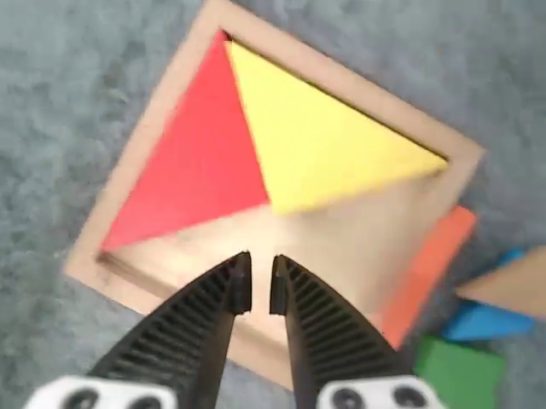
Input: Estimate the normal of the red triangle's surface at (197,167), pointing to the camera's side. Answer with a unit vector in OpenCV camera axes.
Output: (-0.01, 0.11, -0.99)
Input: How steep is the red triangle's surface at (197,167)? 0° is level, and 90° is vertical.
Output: 1 degree.
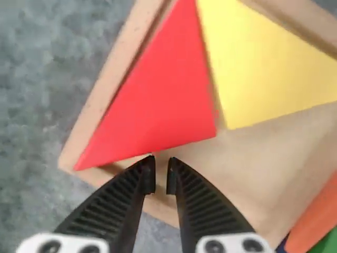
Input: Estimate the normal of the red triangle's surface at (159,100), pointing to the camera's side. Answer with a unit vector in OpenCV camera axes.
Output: (-0.03, 0.21, -0.98)
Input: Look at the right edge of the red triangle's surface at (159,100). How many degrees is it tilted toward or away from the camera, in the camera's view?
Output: 4 degrees toward.
